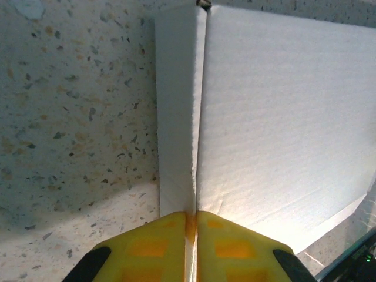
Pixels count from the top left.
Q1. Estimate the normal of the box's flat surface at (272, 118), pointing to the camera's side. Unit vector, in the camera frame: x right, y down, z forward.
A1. x=0.54, y=0.35, z=-0.77

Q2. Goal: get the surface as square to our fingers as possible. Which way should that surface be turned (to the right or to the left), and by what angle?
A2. Turn it to the left by 34 degrees.

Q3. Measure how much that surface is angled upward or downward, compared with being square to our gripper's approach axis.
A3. Upward by 2 degrees.

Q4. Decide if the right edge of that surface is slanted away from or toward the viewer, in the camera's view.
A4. Away from the viewer.

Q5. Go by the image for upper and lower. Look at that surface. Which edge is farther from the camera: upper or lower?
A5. The lower edge.

